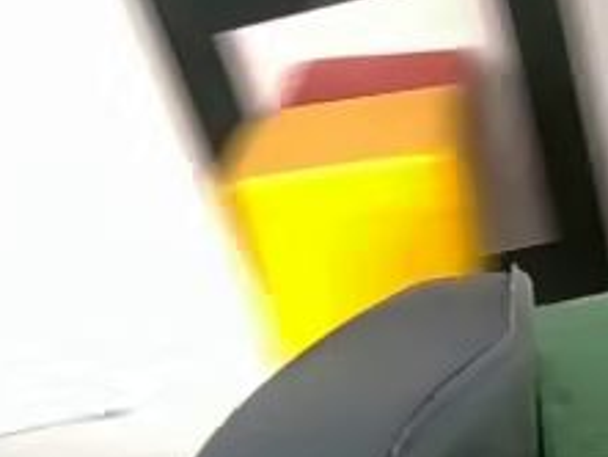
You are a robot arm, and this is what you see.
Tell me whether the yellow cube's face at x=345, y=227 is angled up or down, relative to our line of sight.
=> Down
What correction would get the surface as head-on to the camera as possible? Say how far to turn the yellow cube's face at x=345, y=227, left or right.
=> Turn it right by 7 degrees
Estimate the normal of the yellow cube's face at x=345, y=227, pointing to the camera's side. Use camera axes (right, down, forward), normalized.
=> x=-0.14, y=0.39, z=-0.91
